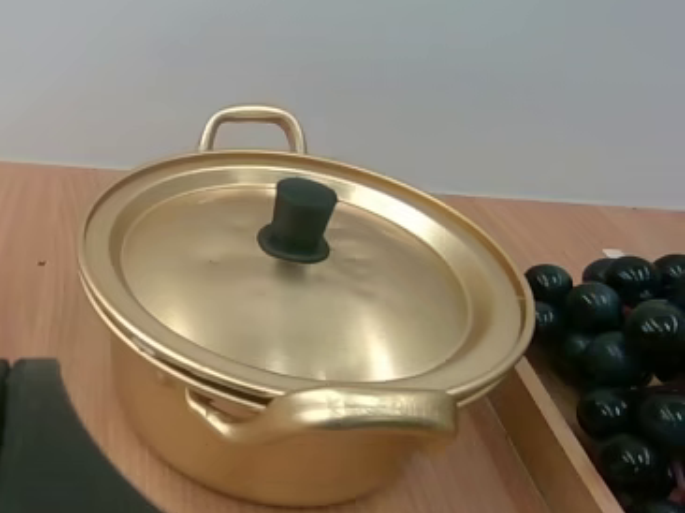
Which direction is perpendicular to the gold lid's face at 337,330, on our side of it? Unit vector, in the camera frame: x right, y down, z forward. [0.22, -0.83, -0.52]
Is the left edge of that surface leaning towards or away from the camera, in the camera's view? towards
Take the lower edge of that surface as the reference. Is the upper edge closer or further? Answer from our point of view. further
